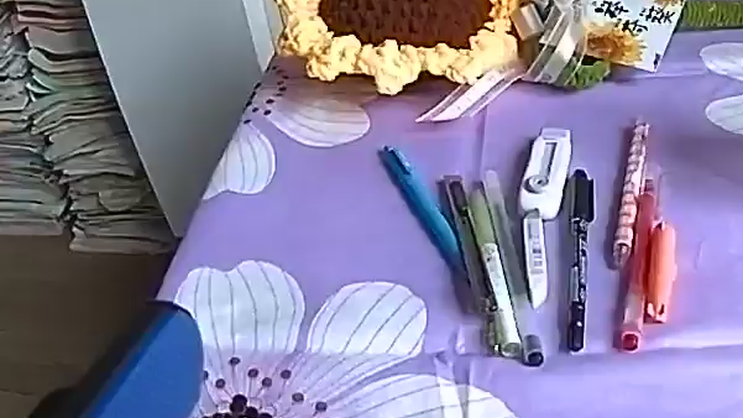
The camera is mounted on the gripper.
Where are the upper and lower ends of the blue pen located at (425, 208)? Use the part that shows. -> (386, 145) and (464, 270)
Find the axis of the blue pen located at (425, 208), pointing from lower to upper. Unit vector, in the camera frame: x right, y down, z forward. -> [-0.31, -0.60, 0.74]
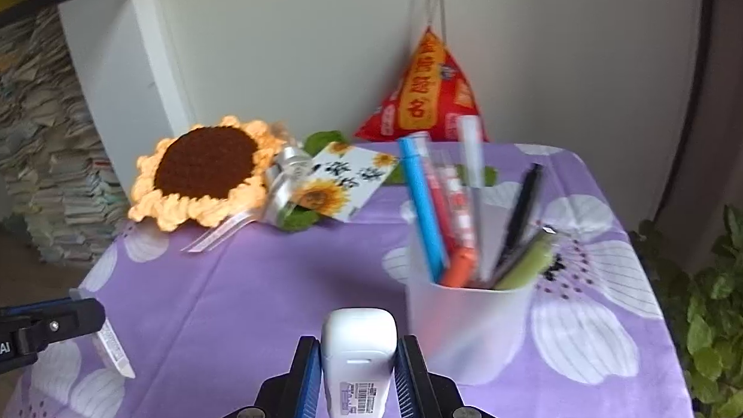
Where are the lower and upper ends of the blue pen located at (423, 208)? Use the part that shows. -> (440, 280) and (404, 137)
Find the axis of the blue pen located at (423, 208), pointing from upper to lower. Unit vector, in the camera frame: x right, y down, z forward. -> [0.28, 0.93, 0.23]
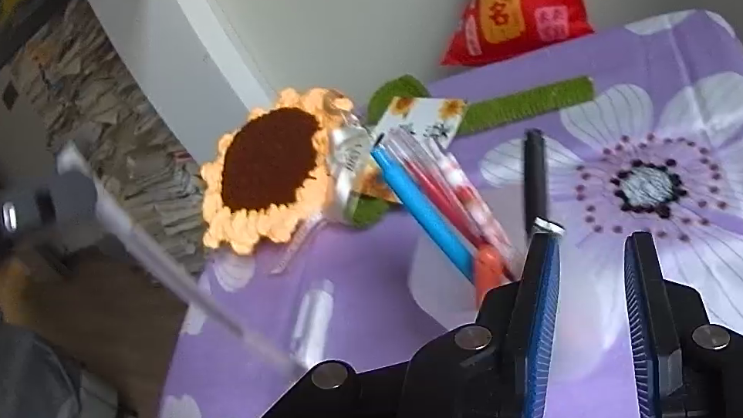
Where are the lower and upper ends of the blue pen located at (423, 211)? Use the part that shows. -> (478, 276) and (372, 144)
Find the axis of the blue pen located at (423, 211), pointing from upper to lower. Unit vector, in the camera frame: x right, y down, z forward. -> [0.63, 0.75, 0.20]
